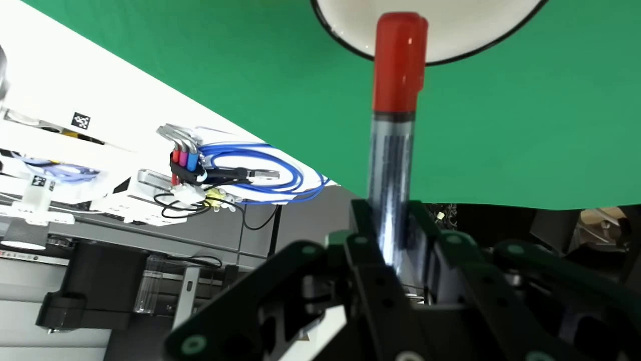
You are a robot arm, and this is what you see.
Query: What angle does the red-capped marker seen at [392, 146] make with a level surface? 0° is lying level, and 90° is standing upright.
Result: 50°
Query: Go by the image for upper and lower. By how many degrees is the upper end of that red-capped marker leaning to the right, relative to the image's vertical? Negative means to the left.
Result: 4
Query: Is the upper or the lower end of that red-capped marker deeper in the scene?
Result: Lower
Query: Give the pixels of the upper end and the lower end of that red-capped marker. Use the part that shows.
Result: [402, 12] and [384, 271]
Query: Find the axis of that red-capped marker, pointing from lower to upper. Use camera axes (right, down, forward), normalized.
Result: [0.01, -0.95, -0.31]
